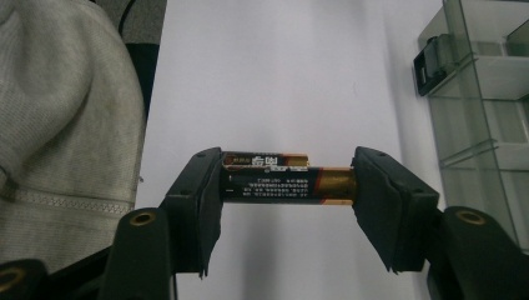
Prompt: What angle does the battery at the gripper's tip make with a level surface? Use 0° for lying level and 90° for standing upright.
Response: 4°

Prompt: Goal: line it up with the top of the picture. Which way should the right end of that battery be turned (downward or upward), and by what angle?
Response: turn it up by 1°

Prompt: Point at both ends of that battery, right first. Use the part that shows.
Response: (x=355, y=187) and (x=220, y=184)

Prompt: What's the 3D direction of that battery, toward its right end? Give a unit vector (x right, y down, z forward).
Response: (1.00, 0.02, -0.03)

